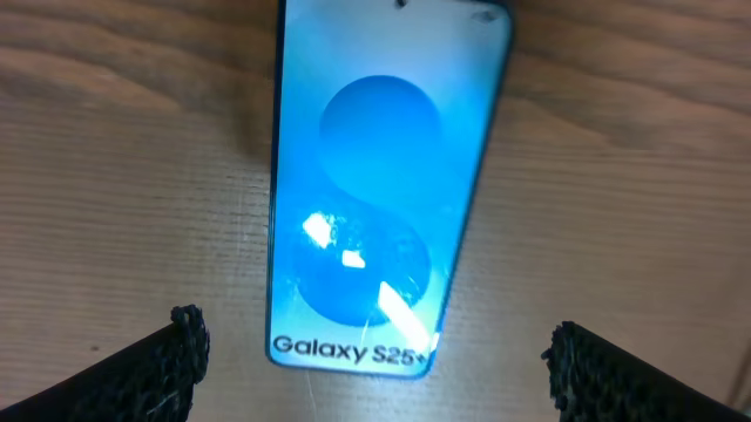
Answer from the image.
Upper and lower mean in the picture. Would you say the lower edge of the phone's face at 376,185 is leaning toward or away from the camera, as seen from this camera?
away
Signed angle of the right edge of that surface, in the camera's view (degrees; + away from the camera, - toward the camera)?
1
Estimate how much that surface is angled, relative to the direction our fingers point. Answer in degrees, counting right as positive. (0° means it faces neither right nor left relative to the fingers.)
1
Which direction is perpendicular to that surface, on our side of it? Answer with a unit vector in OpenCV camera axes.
[0.01, 0.38, -0.92]
